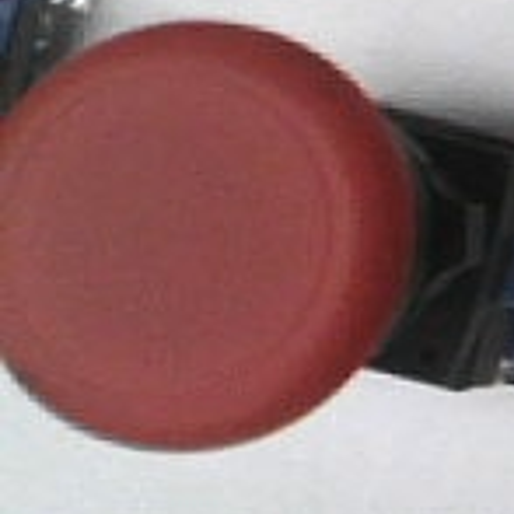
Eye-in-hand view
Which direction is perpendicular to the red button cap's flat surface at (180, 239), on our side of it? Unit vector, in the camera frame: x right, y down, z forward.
(-0.42, 0.04, -0.91)
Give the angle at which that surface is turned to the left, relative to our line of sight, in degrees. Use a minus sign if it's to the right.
27
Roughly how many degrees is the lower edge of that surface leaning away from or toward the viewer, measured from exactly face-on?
2 degrees away
